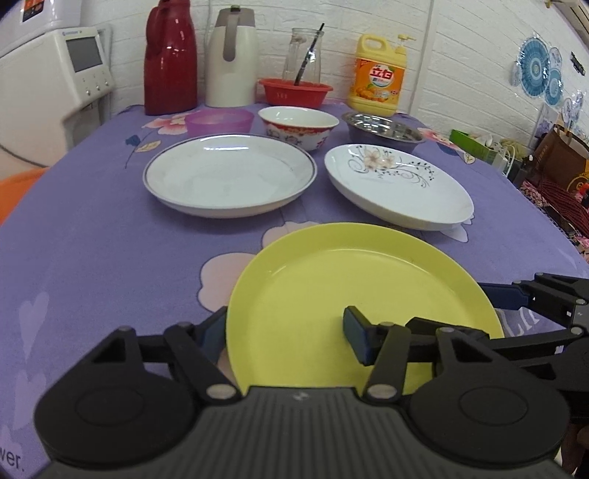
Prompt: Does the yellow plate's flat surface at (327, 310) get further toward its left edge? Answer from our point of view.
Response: no

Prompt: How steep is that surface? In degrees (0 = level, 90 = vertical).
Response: 2 degrees

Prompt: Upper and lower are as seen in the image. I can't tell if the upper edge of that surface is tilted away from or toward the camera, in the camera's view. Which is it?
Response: away

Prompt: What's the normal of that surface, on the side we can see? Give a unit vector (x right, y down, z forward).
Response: [0.12, -0.75, -0.66]

